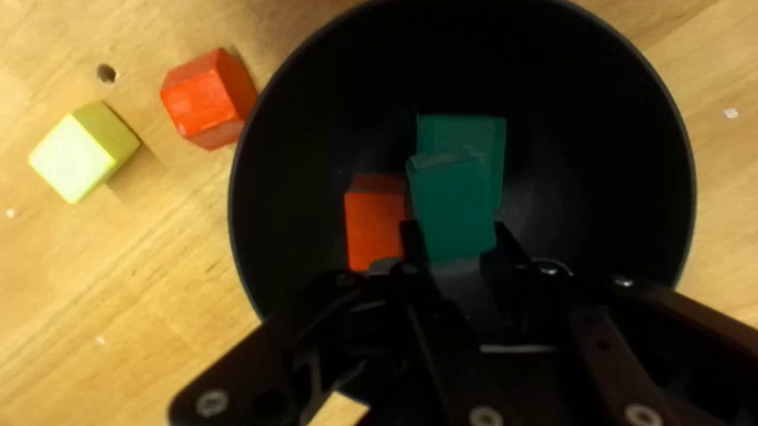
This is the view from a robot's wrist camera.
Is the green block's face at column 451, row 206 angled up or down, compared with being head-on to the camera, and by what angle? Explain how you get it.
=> Normal (right, down, forward): [-0.02, 0.19, -0.98]
Result: down by 10°
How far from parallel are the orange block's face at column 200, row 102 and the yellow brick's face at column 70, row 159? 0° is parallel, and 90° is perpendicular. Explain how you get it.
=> Normal (right, down, forward): [-0.04, 0.29, -0.95]
Other normal: [-0.05, 0.30, -0.95]
Result: 1°
